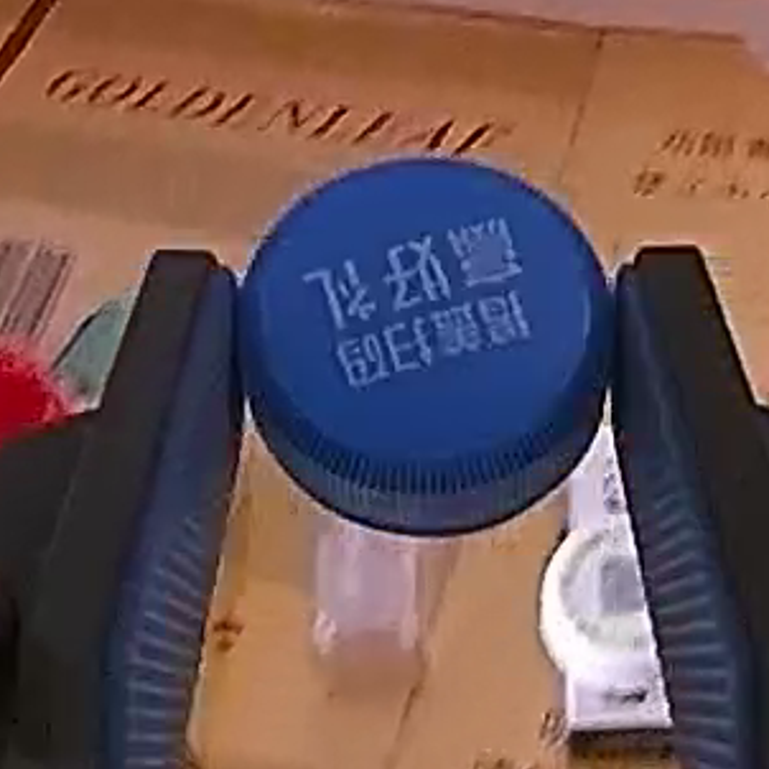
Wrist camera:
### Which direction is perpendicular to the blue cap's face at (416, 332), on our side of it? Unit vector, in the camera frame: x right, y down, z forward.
(-0.07, -0.37, -0.93)

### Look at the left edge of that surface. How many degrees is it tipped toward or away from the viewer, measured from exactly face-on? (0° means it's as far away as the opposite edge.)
away by 3°

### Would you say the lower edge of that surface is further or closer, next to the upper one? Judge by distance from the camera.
closer

